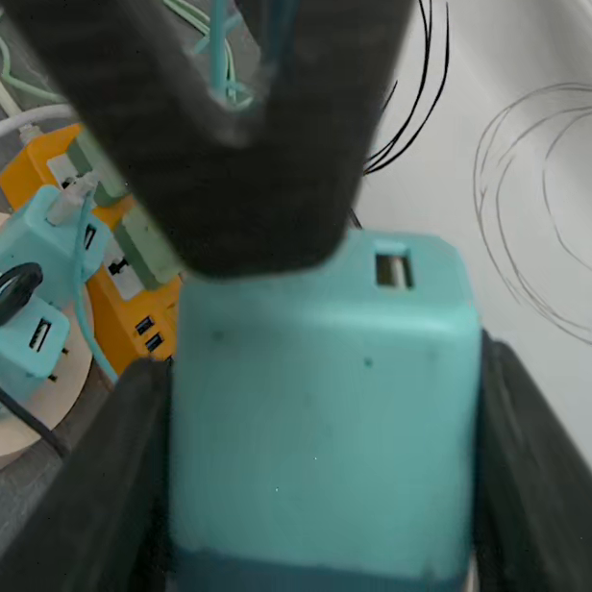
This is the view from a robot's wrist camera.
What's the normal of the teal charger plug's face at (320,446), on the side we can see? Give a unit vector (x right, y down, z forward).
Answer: (-0.05, 0.29, -0.96)
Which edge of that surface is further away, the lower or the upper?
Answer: The lower edge
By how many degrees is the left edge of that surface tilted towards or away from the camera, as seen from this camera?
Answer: Away from the camera by 1°
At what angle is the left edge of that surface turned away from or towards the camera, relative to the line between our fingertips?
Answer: Away from the camera by 2°
